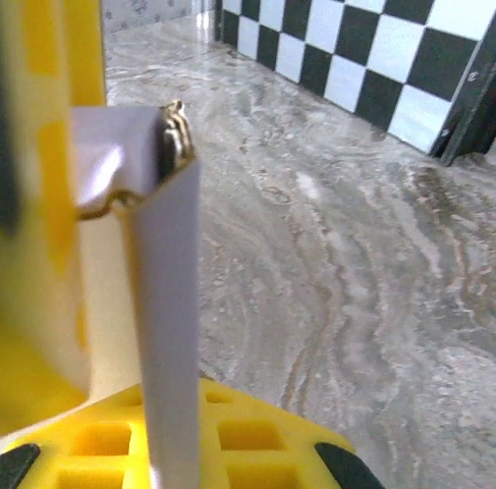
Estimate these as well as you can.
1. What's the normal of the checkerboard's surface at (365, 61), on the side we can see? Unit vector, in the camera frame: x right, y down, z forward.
(-0.84, 0.31, -0.44)
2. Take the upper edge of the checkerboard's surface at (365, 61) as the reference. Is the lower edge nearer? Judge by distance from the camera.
No.
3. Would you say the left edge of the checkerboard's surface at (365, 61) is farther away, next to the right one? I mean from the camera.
Yes.
